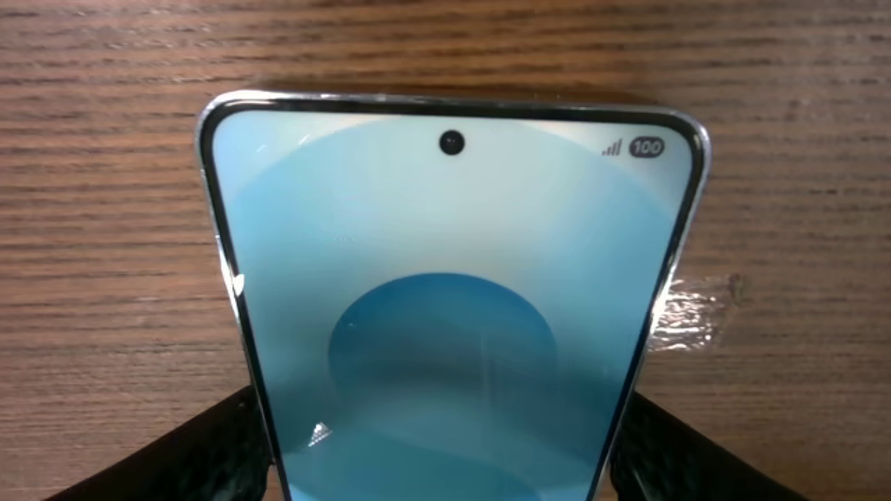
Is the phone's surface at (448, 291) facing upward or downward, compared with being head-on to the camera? down
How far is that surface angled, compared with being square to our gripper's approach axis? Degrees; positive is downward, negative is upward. 1
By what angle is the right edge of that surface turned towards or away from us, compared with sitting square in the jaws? 0°
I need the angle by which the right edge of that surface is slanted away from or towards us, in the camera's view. 0°
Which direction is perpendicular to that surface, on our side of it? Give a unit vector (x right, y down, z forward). x=0.00, y=0.46, z=-0.89
